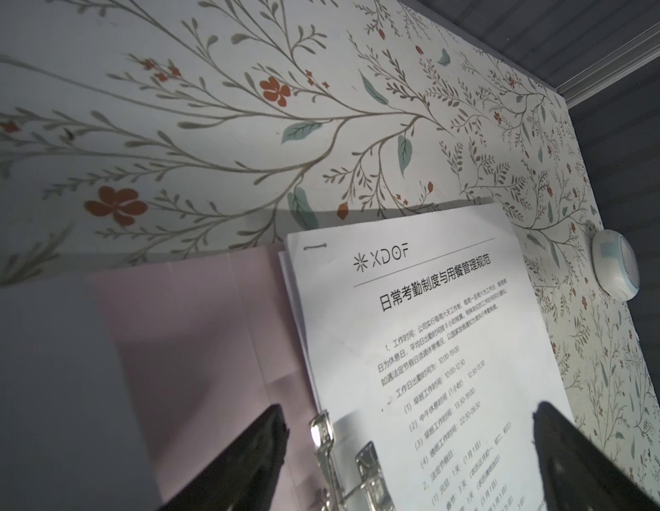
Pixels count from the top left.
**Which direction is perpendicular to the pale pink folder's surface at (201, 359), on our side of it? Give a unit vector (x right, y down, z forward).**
x=0.42, y=-0.24, z=-0.87

